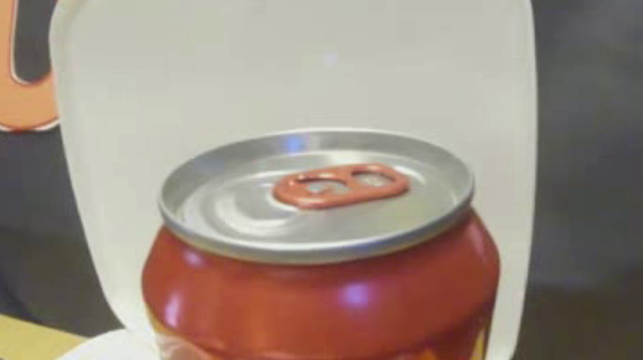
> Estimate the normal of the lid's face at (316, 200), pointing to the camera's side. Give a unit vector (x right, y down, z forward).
x=-0.07, y=-0.88, z=-0.47
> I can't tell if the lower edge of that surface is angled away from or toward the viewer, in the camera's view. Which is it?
Toward
